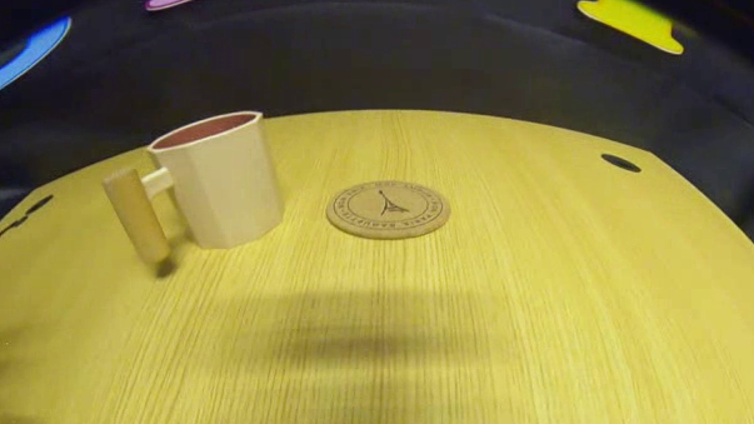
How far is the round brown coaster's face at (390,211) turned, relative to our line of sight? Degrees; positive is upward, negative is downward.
57
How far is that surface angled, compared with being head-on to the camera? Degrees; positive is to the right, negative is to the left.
-2
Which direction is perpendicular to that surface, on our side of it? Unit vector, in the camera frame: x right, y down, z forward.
(-0.05, -0.84, -0.54)
